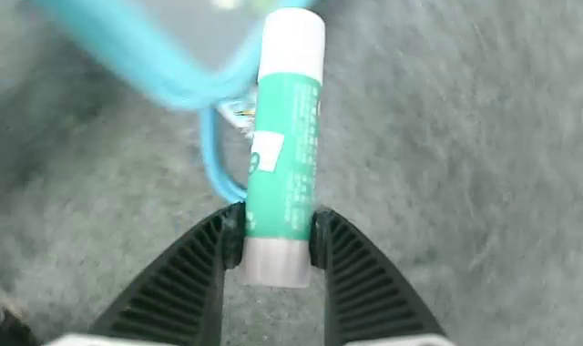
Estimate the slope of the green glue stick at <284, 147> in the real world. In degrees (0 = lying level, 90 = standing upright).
20 deg
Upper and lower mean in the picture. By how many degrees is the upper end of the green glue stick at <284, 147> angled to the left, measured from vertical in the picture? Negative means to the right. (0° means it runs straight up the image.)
-5
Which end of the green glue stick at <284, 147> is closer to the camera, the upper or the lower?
Lower
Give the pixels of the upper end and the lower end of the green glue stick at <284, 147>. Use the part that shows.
<296, 8> and <271, 286>
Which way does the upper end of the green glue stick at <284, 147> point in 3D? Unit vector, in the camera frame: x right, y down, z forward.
(0.08, -0.98, 0.20)
